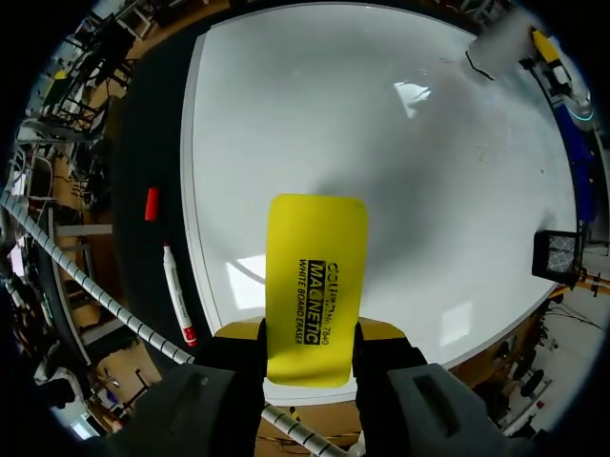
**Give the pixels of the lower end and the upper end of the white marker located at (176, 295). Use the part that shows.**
(193, 346) and (165, 243)

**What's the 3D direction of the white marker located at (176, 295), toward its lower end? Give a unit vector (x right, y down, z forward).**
(0.15, 0.99, 0.01)

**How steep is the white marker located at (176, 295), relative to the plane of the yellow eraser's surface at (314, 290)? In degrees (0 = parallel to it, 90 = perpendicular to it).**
7°

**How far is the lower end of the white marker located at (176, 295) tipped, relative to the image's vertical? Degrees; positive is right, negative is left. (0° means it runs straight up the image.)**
15

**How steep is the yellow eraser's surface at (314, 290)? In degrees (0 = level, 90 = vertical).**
7°

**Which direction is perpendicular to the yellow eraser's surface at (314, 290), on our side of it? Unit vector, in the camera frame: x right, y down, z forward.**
(-0.04, -0.10, -0.99)

